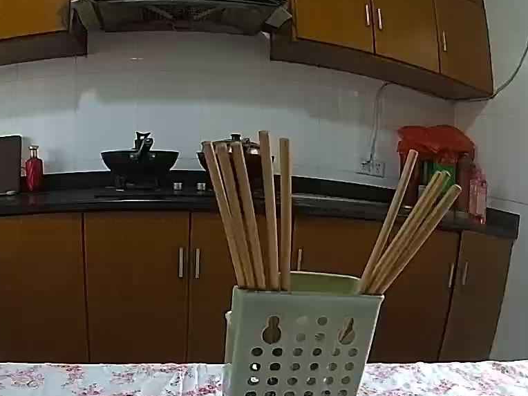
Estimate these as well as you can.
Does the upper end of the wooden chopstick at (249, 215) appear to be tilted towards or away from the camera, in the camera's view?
Towards the camera
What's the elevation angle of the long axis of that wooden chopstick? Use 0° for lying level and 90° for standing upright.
62 degrees
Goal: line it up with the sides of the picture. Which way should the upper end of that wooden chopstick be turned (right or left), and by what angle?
Turn it 11 degrees right
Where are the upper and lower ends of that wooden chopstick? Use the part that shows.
(234, 141) and (262, 290)
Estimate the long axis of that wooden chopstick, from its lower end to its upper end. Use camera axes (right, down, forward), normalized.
x=-0.13, y=-0.87, z=-0.47
